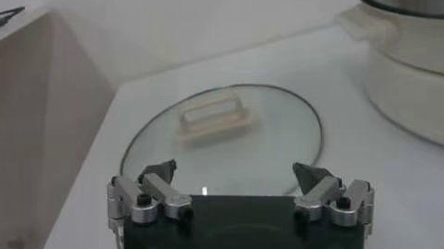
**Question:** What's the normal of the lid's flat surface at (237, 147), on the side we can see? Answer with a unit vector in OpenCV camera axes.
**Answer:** [-0.25, -0.77, -0.59]

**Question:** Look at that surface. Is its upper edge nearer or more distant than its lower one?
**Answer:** More distant

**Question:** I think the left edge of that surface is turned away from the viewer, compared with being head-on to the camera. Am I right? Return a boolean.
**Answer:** True

